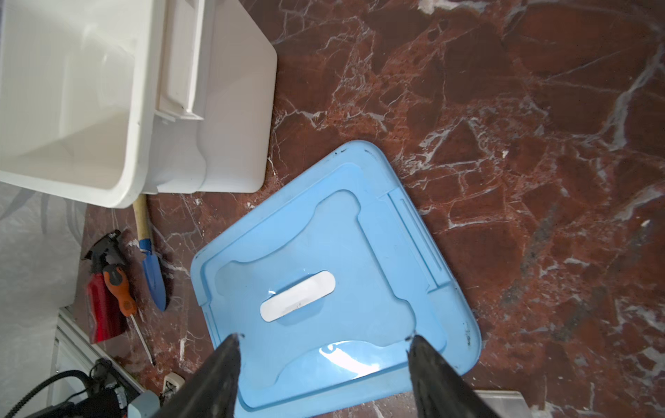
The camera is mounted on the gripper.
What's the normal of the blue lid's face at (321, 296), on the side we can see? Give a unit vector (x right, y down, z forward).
(-0.37, -0.05, -0.93)
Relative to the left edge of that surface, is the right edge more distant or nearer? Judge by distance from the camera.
nearer
